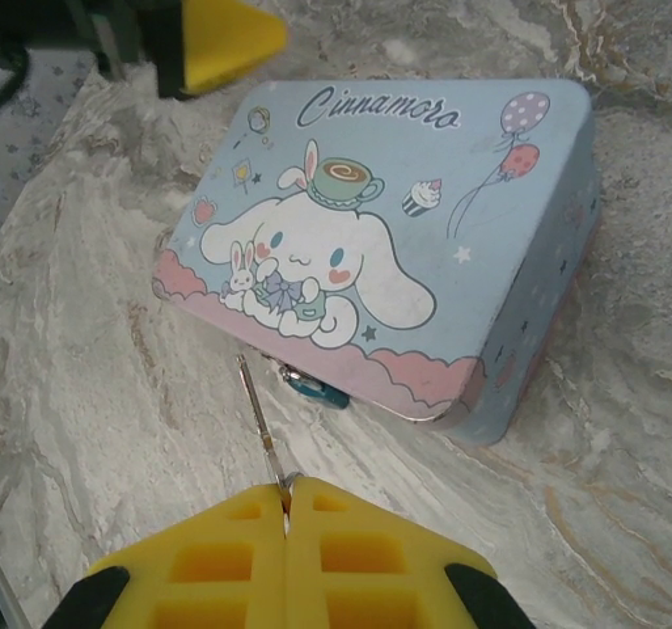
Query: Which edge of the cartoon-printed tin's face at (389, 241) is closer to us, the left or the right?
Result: Right
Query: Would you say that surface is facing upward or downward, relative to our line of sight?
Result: Up
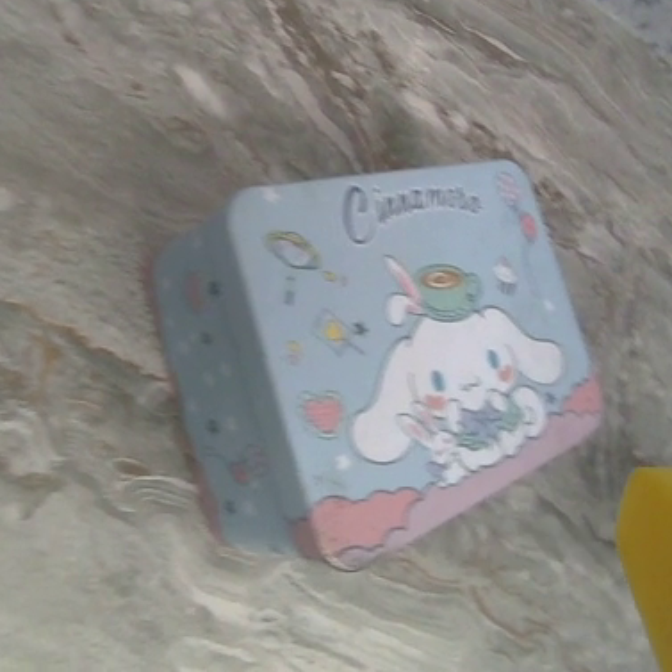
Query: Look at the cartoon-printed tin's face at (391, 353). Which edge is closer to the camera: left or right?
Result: Left
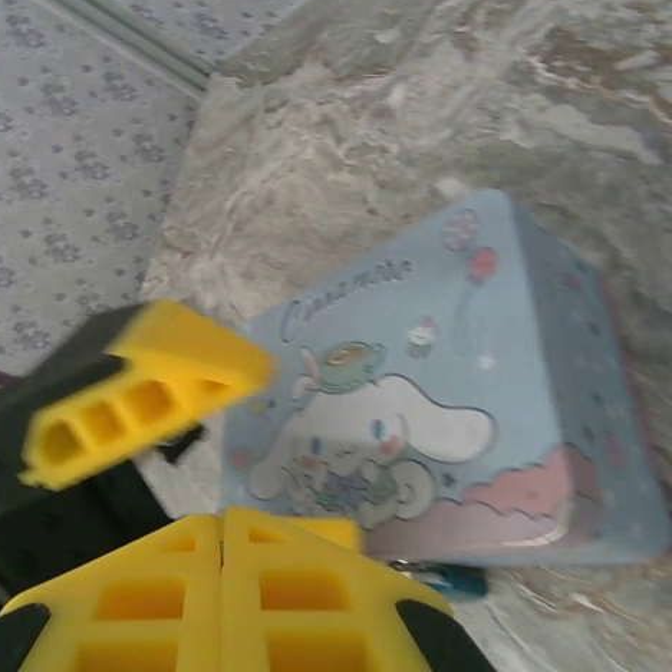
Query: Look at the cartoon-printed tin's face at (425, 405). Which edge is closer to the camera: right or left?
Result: Right
